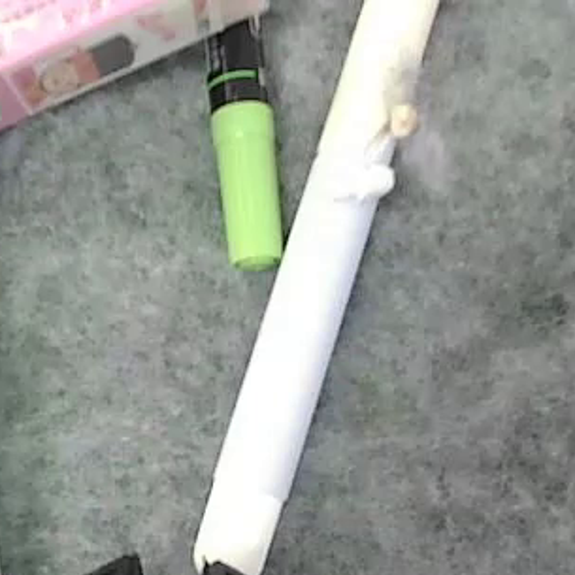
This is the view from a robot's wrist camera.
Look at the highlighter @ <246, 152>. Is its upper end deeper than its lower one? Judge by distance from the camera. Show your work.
Ends: upper <230, 22>; lower <260, 270>
Axis, lower to upper (right, down, forward): x=-0.13, y=-0.98, z=0.17
Result: Yes.
